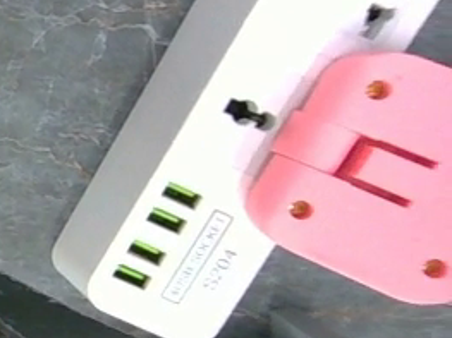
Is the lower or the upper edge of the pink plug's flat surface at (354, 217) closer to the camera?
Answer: upper
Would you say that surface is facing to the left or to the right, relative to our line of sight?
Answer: right
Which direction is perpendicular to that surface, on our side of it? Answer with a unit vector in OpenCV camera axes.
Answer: [0.22, 0.11, -0.97]
